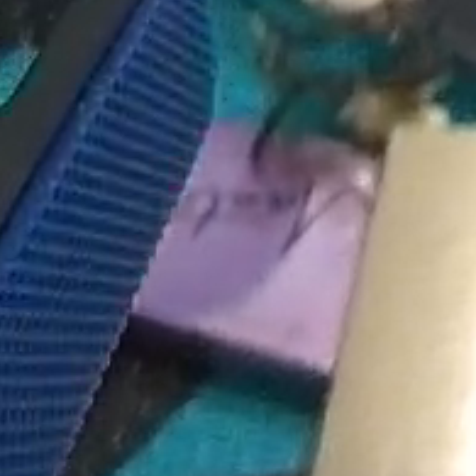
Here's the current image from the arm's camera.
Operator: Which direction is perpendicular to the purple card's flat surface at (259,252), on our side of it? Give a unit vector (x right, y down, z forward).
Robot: x=-0.25, y=-0.49, z=-0.83
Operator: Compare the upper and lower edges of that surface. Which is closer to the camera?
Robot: The lower edge
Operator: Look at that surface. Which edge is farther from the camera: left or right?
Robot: The left edge
